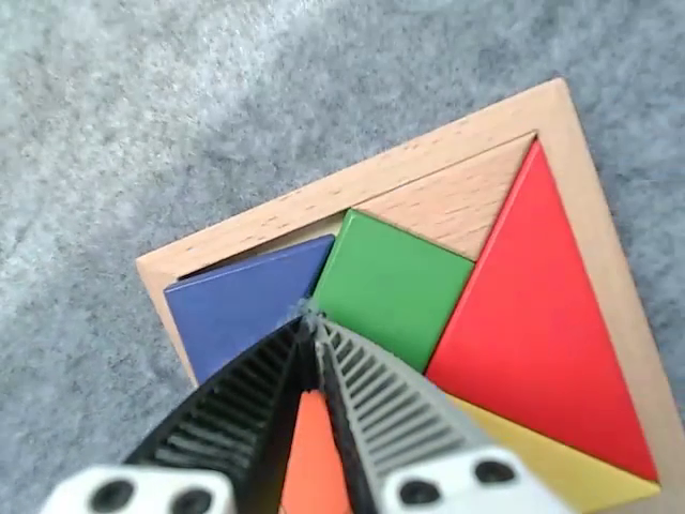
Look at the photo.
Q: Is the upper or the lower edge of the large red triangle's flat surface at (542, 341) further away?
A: Lower
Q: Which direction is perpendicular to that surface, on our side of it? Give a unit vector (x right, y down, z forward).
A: (-0.08, 0.17, -0.98)
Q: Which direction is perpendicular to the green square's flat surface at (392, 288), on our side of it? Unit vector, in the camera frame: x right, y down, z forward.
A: (-0.10, 0.16, -0.98)
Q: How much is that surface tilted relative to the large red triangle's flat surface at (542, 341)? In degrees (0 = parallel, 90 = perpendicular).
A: 1°
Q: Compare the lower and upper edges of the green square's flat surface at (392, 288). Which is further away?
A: Lower
